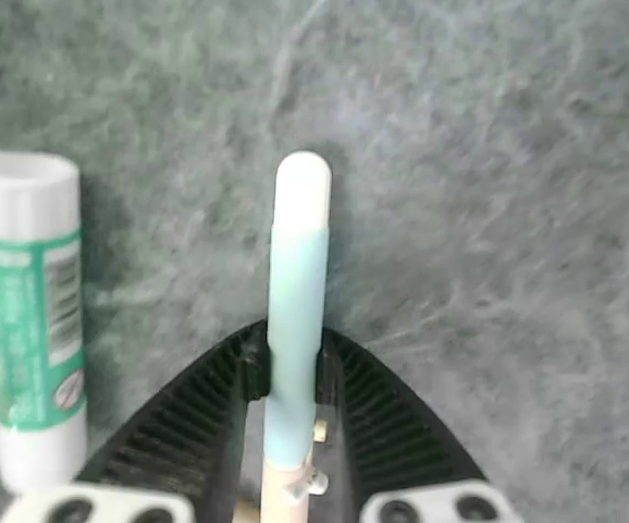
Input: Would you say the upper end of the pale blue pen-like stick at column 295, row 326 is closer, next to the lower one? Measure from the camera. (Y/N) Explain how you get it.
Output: Ends: upper column 305, row 151; lower column 283, row 522
Axis, lower to upper (right, down, forward): (0.07, -0.94, -0.33)
Result: Y
